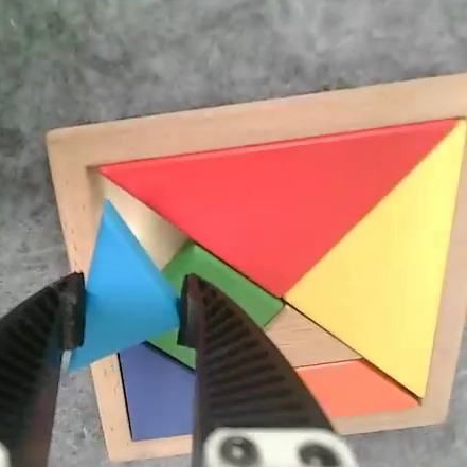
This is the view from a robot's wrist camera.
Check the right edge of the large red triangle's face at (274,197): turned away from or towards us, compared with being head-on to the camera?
Away from us.

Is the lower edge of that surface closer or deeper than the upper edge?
Deeper.

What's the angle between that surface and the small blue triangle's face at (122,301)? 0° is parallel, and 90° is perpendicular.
8°.

